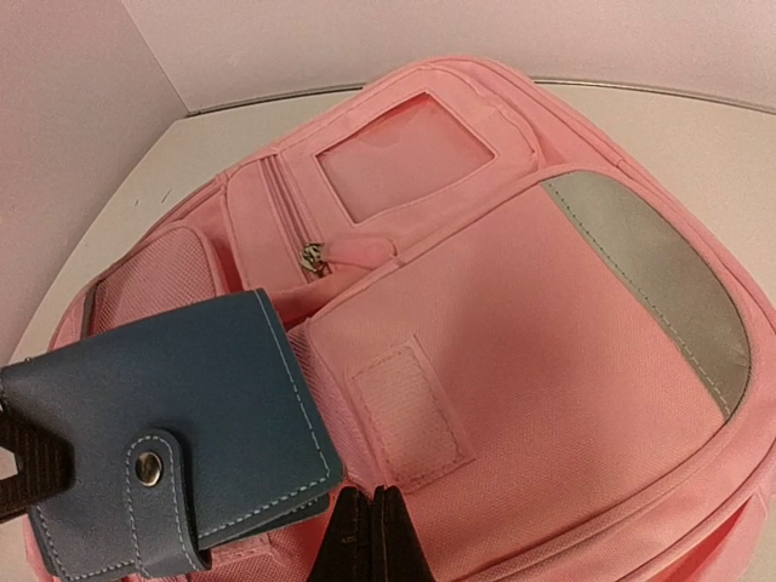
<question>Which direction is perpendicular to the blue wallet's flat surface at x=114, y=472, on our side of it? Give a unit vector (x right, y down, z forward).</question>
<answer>[0.04, -0.36, -0.93]</answer>
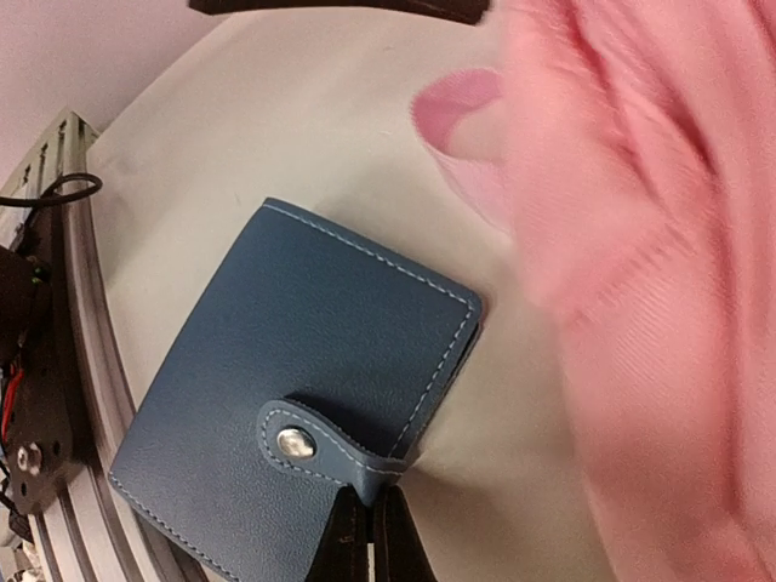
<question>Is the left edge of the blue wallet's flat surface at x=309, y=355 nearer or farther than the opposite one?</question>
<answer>farther</answer>
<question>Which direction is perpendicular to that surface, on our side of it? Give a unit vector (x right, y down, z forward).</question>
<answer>[-0.12, -0.26, -0.96]</answer>
